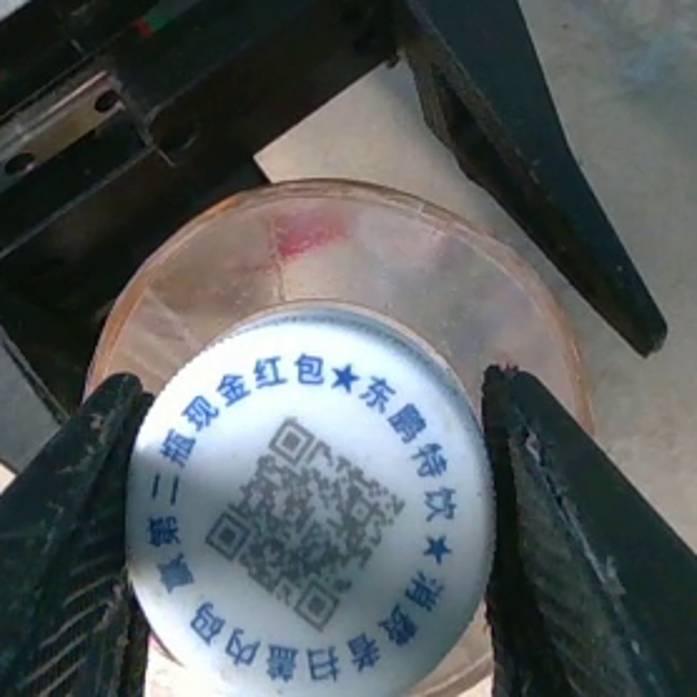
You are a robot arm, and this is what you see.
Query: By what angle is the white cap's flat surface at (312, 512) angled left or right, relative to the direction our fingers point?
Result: Left by 7°
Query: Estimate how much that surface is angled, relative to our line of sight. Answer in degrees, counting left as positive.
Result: 7
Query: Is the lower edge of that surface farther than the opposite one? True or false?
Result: True
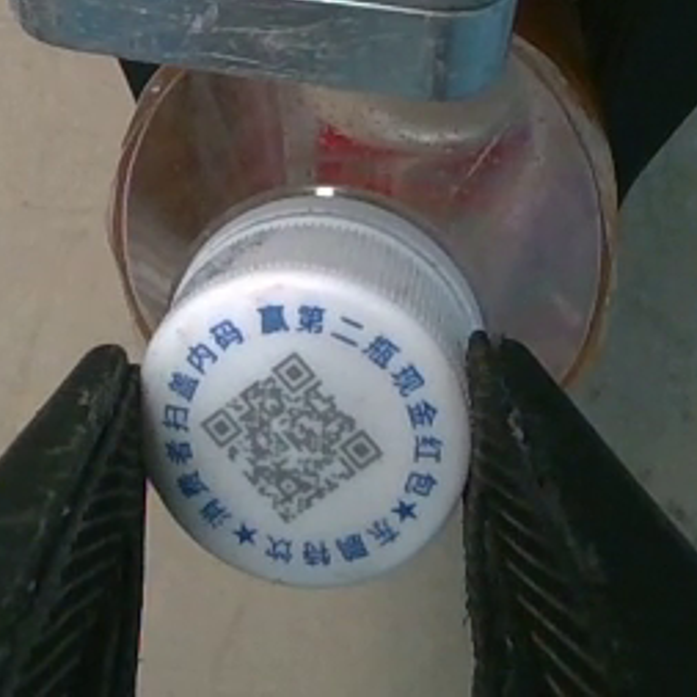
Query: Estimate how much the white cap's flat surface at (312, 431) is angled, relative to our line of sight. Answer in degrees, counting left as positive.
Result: 7
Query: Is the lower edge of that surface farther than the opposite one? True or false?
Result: True
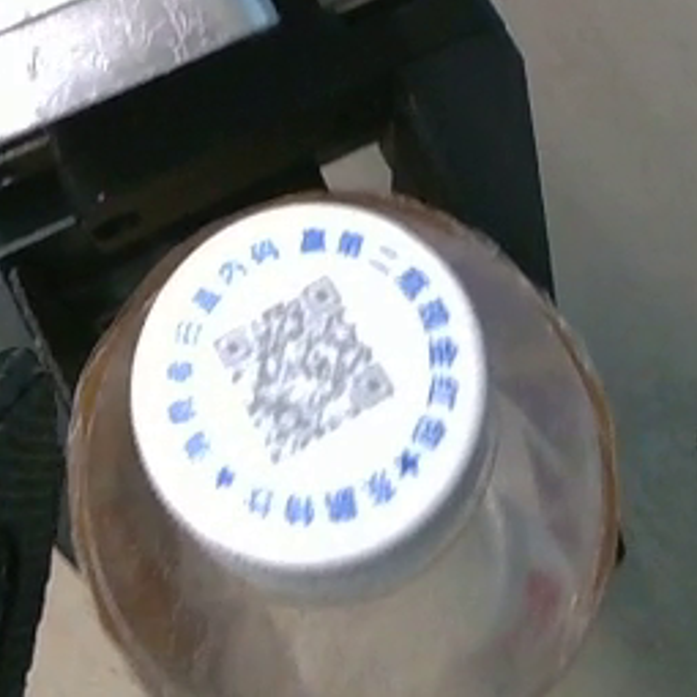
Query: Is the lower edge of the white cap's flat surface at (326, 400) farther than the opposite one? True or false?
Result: False
